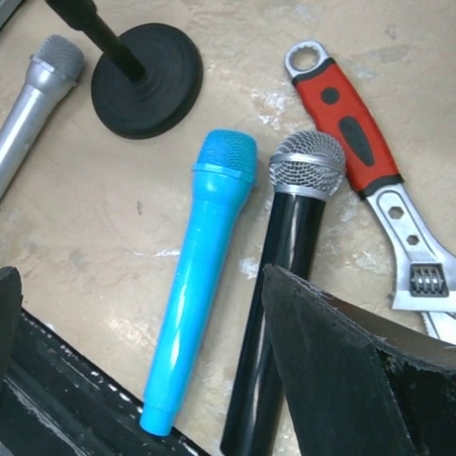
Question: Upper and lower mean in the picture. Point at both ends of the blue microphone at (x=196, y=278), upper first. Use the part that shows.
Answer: (x=238, y=131) and (x=152, y=433)

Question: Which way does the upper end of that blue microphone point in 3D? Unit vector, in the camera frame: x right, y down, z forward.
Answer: (0.27, -0.96, 0.01)

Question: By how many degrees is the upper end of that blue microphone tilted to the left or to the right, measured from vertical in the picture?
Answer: 16° right

